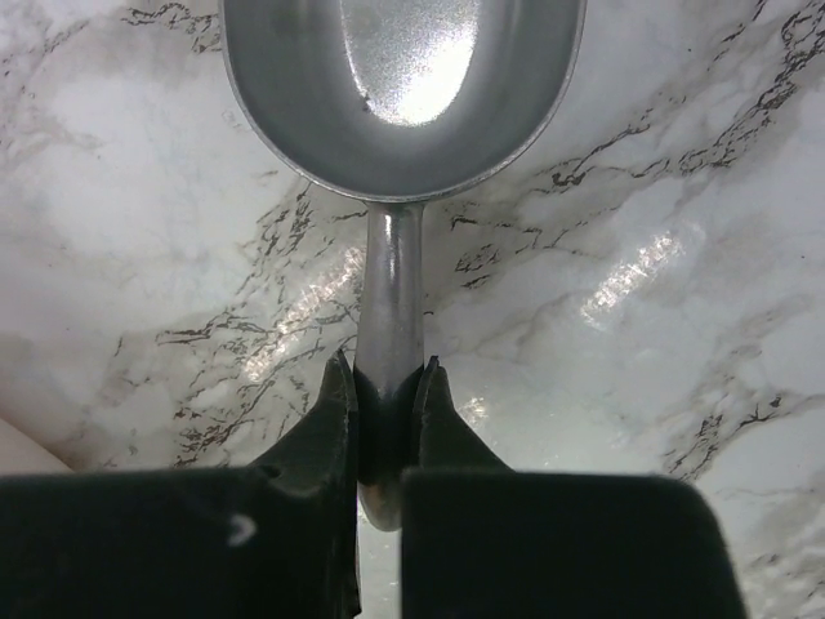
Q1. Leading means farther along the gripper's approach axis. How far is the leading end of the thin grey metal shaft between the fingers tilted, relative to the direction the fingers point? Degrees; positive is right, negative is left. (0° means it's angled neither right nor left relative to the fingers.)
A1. 5

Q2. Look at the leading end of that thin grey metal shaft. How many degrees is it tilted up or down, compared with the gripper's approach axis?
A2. up by 36°

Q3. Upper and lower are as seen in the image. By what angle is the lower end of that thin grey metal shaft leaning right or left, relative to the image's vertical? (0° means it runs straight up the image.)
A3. left by 3°

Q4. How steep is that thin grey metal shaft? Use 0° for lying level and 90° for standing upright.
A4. 19°

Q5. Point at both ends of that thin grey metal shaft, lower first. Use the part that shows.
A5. (378, 530) and (397, 202)

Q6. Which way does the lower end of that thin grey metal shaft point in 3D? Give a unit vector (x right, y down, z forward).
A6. x=-0.06, y=1.00, z=-0.08

